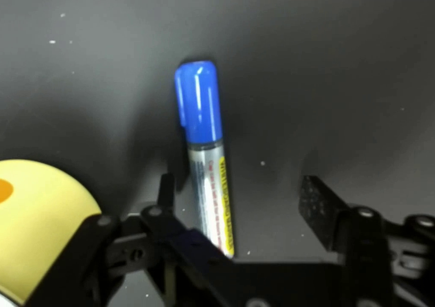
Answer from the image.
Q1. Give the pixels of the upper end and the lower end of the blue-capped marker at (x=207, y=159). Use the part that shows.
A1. (x=192, y=61) and (x=221, y=259)

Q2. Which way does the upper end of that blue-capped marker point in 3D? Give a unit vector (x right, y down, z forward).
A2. [-0.12, -0.93, -0.34]

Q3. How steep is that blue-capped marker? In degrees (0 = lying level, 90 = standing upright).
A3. 2 degrees

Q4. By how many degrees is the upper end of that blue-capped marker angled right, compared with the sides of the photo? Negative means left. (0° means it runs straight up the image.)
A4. -8

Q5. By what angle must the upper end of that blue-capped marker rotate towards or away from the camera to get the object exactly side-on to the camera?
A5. turn it 23 degrees away from the camera

